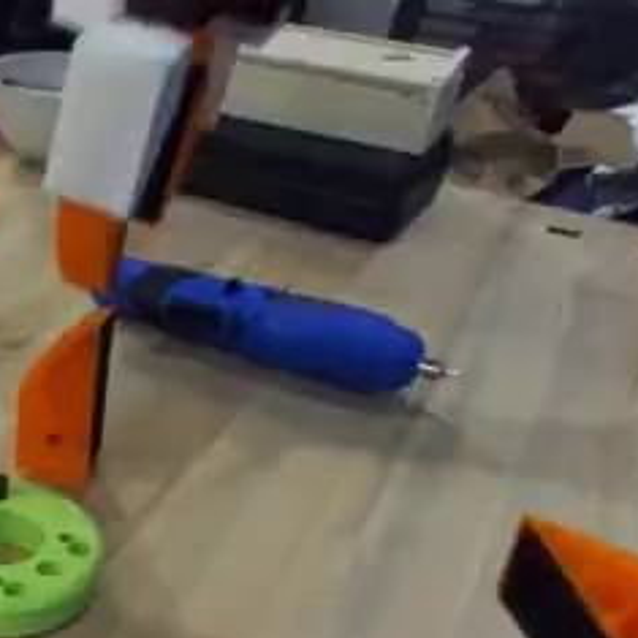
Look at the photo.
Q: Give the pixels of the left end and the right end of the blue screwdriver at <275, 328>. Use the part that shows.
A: <106, 279> and <455, 379>
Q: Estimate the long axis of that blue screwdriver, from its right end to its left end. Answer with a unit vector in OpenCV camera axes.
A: (-0.93, -0.29, 0.22)
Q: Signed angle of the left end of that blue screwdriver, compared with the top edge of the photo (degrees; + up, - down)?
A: 16
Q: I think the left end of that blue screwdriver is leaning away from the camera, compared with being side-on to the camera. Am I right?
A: Yes
